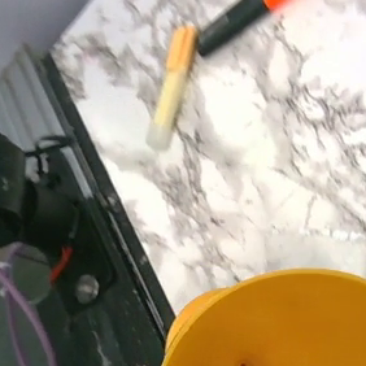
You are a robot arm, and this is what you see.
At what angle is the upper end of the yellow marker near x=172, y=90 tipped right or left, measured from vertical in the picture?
right by 14 degrees

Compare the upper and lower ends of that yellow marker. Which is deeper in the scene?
upper

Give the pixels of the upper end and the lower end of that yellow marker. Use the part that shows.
x=189, y=24 and x=156, y=150

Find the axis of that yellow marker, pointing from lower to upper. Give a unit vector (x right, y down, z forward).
x=0.26, y=-0.95, z=0.16

